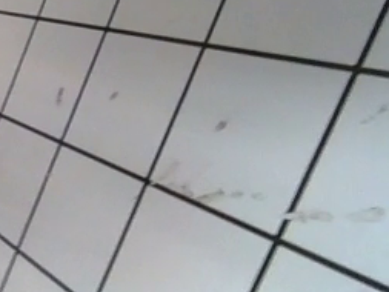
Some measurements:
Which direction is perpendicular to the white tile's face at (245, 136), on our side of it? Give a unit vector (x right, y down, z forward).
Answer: (-0.59, -0.25, -0.77)
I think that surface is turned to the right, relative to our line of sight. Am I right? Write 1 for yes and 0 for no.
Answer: 0
